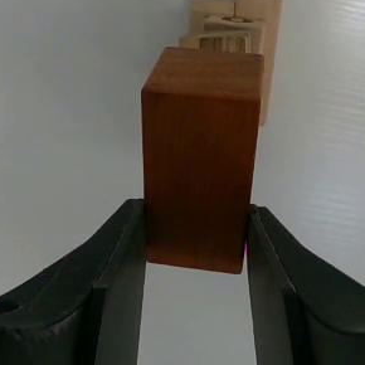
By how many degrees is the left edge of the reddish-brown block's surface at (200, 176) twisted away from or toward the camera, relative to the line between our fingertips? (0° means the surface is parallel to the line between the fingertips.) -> Away by 7 deg.
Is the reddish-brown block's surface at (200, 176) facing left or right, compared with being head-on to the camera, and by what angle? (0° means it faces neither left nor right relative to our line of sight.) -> Left by 8 deg.
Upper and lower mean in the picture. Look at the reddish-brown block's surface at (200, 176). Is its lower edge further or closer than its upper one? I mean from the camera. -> Further.
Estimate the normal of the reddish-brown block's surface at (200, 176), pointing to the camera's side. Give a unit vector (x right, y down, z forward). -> (-0.15, 0.57, -0.81)
